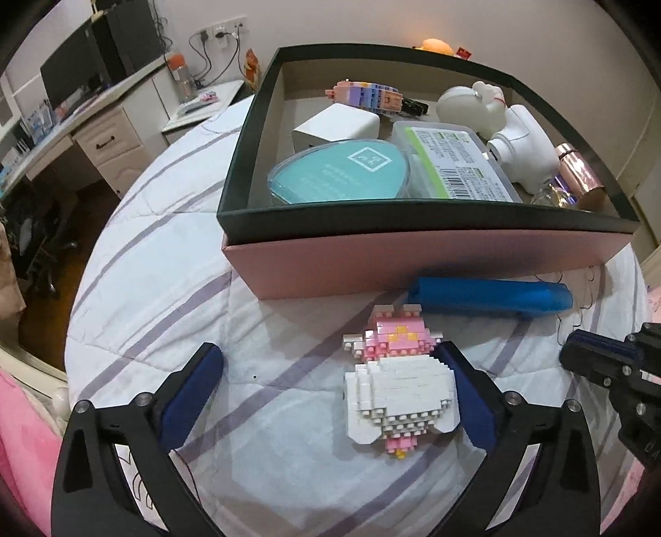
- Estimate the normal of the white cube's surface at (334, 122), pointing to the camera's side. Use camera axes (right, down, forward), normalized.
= [-0.03, -0.46, -0.89]
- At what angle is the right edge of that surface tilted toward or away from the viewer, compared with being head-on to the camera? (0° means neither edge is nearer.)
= 3° toward
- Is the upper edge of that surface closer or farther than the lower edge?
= farther
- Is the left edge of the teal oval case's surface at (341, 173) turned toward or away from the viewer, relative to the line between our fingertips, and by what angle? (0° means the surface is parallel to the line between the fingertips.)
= 1° away
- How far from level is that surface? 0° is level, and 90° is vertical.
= 2°
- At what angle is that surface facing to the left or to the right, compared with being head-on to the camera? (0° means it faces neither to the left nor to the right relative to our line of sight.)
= 5° right
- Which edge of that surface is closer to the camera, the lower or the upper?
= lower
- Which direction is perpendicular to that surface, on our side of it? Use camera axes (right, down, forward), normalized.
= [0.02, -0.50, -0.87]
